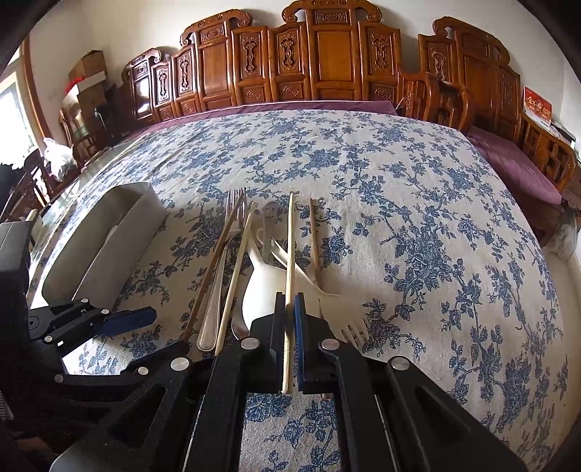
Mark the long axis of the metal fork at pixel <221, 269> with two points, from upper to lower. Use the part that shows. <246, 188> and <203, 351>
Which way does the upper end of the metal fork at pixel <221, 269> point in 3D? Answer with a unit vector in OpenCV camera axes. x=0.05, y=-0.74, z=0.67
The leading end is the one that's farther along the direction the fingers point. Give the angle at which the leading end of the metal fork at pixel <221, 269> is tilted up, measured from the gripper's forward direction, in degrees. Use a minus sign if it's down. 35
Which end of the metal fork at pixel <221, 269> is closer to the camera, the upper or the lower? lower
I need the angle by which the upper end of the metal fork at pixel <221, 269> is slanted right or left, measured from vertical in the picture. right by 15°
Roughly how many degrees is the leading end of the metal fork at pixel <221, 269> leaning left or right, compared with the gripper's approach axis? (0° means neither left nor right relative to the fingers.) right by 3°
